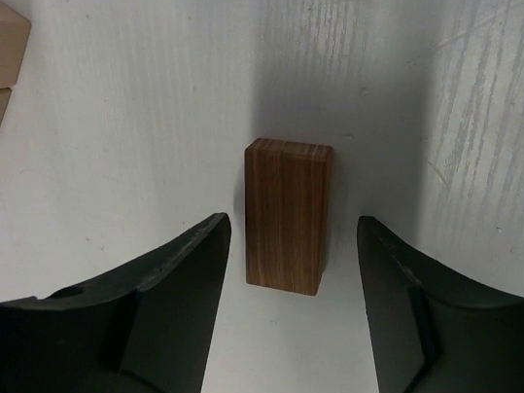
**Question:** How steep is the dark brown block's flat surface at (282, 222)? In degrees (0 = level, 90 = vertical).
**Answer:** 2°

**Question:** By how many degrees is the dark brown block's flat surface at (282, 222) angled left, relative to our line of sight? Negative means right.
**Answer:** 15

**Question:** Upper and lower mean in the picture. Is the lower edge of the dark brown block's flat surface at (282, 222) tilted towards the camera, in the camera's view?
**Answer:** No

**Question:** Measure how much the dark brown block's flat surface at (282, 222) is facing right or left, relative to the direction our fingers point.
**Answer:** Left by 10°

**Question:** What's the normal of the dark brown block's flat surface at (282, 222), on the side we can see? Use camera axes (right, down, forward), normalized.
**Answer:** (-0.27, 0.46, -0.85)

